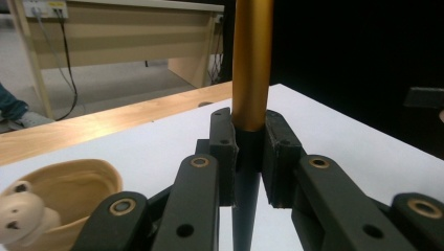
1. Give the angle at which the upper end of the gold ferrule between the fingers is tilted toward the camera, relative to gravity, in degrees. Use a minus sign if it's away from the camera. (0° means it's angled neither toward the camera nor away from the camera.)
-13
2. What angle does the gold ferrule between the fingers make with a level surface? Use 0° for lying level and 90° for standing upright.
74°
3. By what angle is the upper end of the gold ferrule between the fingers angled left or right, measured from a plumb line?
left by 11°
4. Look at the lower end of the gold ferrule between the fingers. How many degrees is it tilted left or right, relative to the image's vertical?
left by 3°
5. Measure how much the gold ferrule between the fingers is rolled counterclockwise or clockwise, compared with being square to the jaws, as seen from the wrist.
clockwise by 1°
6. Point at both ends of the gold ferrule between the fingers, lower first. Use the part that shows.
(249, 130) and (256, 0)
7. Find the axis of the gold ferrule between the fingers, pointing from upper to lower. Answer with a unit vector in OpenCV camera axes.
[-0.02, 0.95, 0.31]
